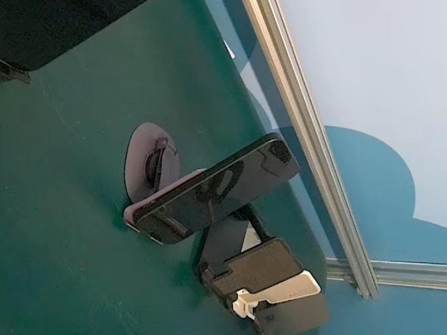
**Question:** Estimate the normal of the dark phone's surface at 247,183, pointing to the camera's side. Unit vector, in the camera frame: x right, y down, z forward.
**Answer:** x=0.31, y=0.77, z=-0.55

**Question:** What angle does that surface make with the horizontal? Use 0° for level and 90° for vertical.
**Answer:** 59°

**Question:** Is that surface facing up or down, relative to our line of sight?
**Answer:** down

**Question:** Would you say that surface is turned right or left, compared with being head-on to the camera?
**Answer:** right

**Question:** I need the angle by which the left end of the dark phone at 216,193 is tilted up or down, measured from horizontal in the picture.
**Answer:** 29° down

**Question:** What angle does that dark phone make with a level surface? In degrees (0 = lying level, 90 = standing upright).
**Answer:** 62°

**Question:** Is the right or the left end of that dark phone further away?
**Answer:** left

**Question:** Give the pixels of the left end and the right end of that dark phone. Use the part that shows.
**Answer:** 139,236 and 292,151

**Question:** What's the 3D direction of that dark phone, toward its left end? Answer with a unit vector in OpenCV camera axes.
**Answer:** x=-0.86, y=0.45, z=0.23

